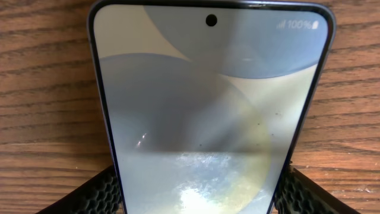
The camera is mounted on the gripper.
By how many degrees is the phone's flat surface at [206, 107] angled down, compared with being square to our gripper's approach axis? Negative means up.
0
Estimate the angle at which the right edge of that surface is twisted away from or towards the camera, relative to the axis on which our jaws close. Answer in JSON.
{"direction": "towards", "degrees": 1}
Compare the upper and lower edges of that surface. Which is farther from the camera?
lower
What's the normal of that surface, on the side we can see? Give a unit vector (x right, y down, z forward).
[-0.02, 0.44, -0.90]
